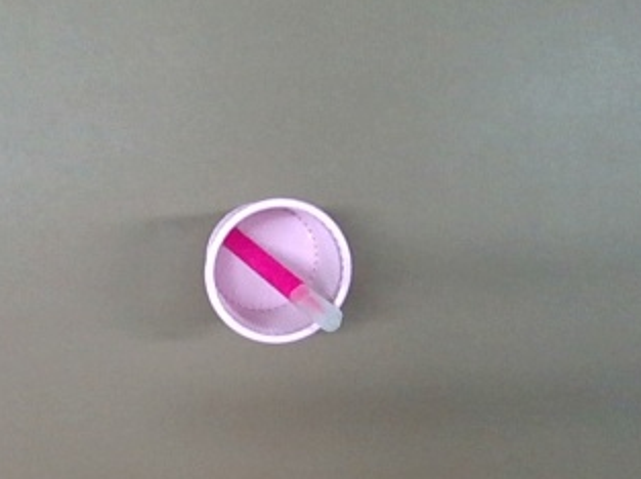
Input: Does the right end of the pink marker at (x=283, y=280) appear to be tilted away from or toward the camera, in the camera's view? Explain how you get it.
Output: Ends: right (x=339, y=325); left (x=227, y=234)
Axis, left to right (right, down, forward): [0.59, 0.43, -0.68]
Result: toward the camera
